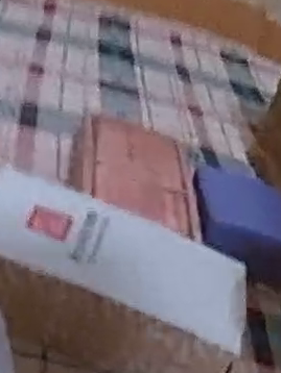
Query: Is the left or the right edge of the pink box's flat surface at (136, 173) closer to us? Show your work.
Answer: Normal (right, down, forward): x=0.35, y=-0.80, z=-0.49
Result: Left
